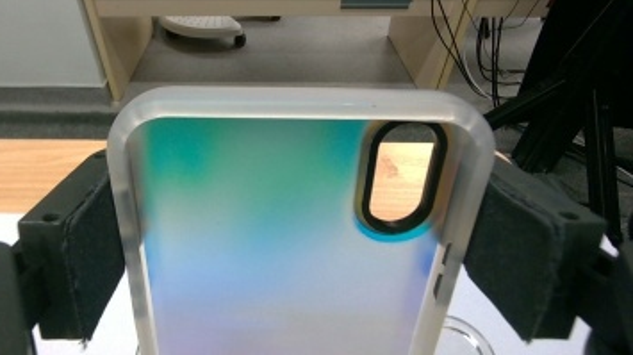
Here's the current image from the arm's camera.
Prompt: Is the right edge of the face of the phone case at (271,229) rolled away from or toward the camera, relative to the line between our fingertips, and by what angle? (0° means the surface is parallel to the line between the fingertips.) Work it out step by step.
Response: Normal (right, down, forward): [0.21, 0.47, -0.86]
Line between the fingertips: [0.99, 0.00, 0.17]
Result: Away from the camera by 3°

